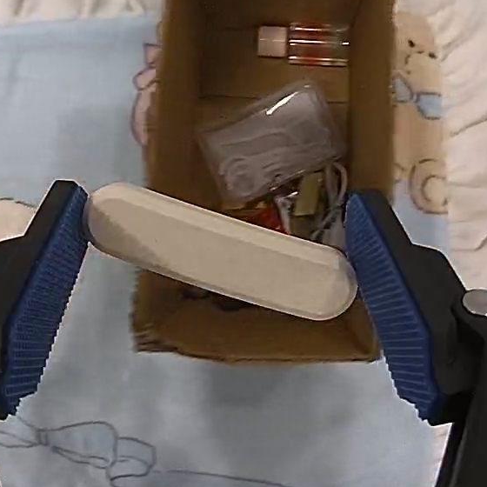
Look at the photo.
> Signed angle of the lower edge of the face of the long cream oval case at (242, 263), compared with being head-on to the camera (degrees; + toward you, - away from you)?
-18
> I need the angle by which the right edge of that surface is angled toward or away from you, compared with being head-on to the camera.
toward by 3 deg
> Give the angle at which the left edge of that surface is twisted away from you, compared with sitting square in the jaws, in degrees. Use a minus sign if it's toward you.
6
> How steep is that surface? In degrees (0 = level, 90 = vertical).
15 deg
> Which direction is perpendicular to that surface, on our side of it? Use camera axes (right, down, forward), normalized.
[-0.05, 0.27, -0.96]
